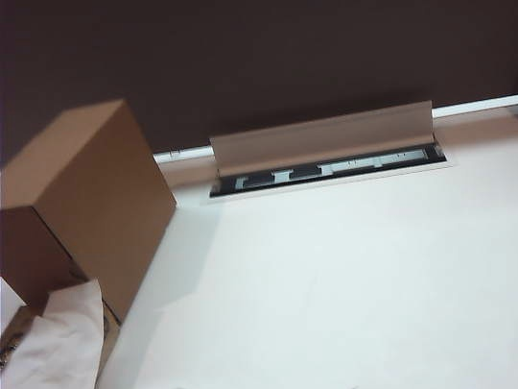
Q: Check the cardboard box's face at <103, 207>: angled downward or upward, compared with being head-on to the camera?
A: Up
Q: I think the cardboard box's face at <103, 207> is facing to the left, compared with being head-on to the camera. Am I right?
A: No
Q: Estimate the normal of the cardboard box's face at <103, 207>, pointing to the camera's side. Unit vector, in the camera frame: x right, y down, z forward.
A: [0.95, -0.15, -0.26]
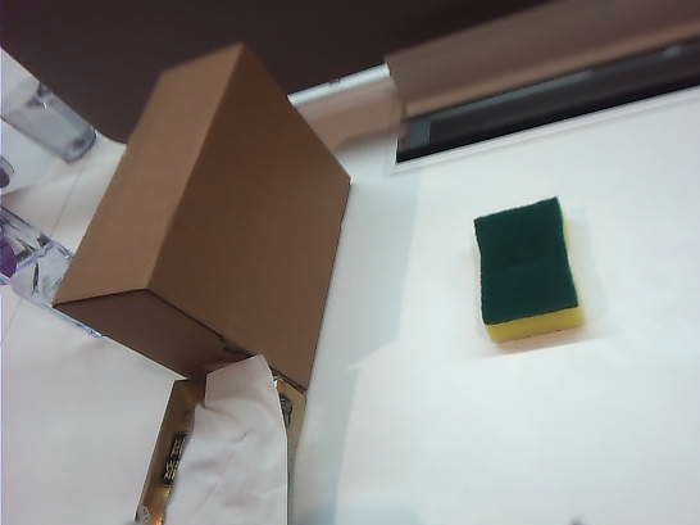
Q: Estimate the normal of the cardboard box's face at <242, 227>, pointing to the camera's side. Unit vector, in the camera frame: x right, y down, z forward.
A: [0.85, -0.16, -0.51]
